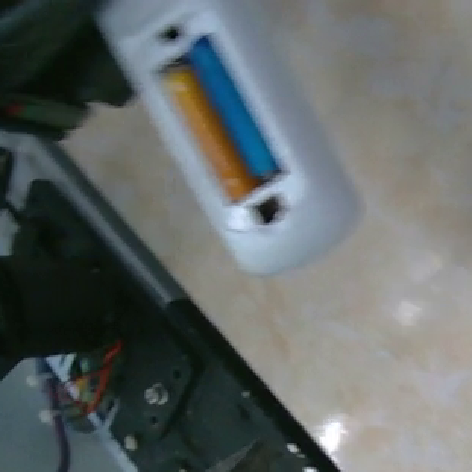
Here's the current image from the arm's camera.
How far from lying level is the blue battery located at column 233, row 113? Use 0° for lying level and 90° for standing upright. 14 deg
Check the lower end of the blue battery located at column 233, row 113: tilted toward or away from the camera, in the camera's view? toward
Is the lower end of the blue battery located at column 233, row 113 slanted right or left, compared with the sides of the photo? right
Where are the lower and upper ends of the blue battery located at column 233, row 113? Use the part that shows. column 270, row 177 and column 194, row 42
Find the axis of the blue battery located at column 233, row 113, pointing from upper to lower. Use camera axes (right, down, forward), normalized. x=0.47, y=0.86, z=-0.18
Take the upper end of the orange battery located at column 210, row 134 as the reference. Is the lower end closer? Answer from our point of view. yes
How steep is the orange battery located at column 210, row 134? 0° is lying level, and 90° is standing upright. 13 deg
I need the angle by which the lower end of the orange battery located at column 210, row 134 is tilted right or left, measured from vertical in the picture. right by 28 deg
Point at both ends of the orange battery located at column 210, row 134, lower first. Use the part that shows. column 244, row 197 and column 173, row 66
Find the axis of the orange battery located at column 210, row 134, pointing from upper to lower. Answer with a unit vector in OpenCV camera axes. x=0.45, y=0.88, z=-0.18
